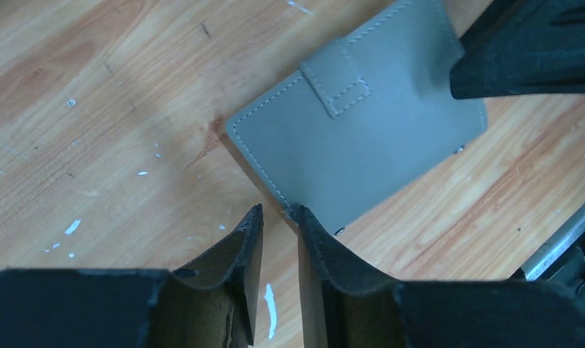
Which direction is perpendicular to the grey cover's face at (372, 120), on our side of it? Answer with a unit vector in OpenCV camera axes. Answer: [0.13, 0.21, -0.97]
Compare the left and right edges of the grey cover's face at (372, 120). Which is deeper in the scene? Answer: Right
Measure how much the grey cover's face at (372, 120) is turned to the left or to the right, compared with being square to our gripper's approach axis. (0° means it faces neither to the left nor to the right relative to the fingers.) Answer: 7° right
